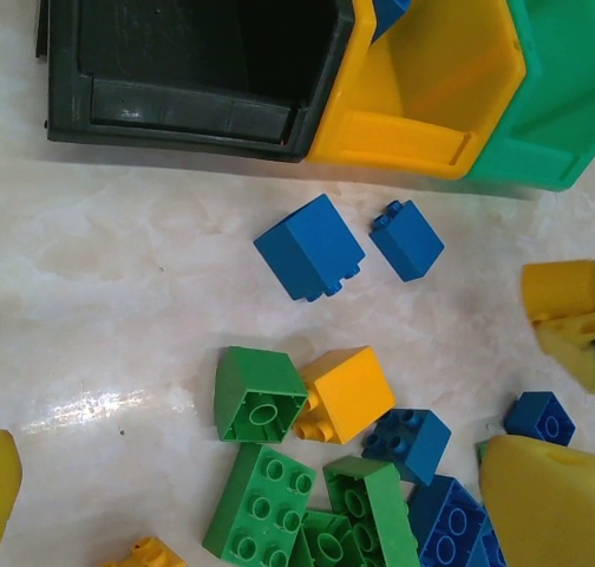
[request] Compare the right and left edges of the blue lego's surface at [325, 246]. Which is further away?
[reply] Right.
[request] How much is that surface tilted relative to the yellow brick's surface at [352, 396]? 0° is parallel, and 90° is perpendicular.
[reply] 2 deg.
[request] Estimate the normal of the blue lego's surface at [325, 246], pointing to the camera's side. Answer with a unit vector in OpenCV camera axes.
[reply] (0.54, -0.20, -0.82)
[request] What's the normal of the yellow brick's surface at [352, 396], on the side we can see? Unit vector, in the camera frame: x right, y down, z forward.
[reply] (0.54, -0.23, -0.81)
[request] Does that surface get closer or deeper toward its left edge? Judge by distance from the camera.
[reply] Closer.
